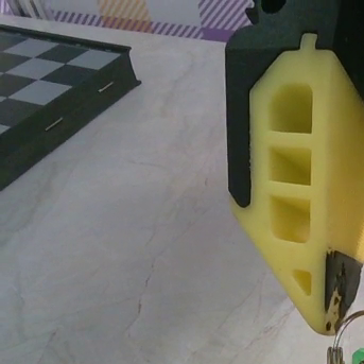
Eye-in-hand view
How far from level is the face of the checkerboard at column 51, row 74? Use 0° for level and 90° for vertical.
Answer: 1 degree
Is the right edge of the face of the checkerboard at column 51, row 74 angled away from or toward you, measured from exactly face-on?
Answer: Toward me
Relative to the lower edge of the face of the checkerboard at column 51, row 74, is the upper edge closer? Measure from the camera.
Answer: No
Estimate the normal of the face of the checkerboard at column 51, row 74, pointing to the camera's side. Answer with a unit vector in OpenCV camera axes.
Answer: [-0.18, -0.78, -0.60]
